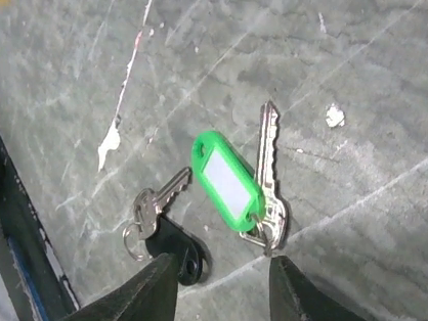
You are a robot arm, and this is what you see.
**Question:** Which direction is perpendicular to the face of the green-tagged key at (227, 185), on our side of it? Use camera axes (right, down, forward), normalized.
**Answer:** x=-0.76, y=0.04, z=-0.64

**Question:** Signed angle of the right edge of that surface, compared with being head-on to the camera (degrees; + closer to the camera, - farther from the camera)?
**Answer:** 48

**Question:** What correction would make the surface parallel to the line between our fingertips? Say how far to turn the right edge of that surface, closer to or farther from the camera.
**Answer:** turn it 46 deg farther from the camera

